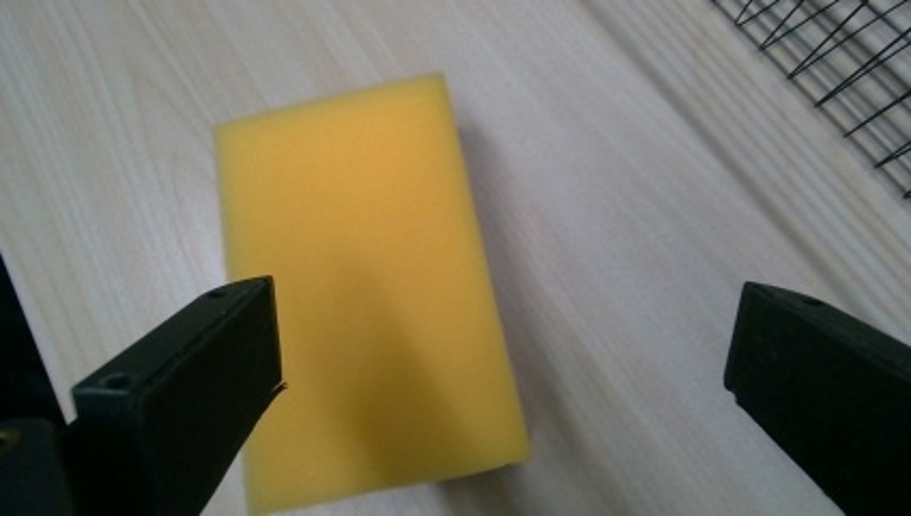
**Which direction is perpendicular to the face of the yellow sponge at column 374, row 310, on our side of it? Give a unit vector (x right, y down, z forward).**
x=-0.08, y=-0.23, z=-0.97

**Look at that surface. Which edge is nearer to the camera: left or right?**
The right edge.

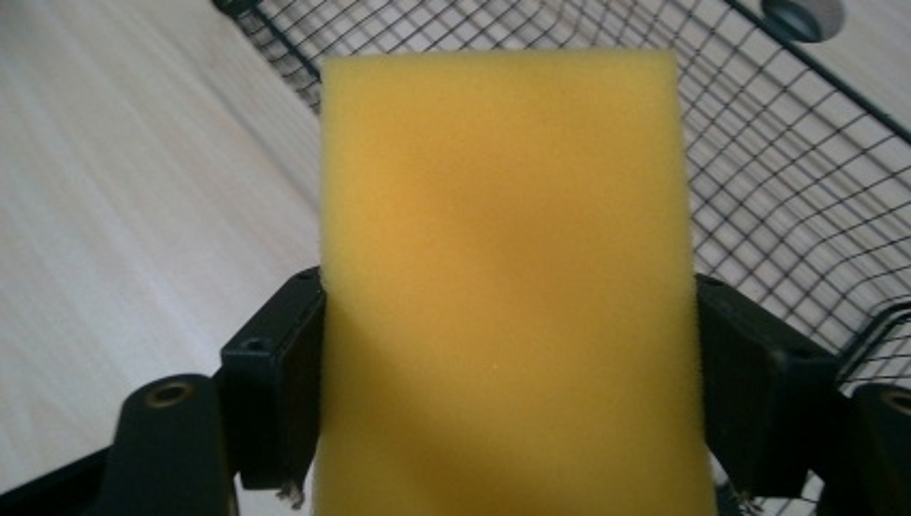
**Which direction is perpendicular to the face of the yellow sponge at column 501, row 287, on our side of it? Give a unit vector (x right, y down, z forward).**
x=0.00, y=-0.08, z=-1.00

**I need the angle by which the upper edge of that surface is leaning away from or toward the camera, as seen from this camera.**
Away from the camera by 1 degree.

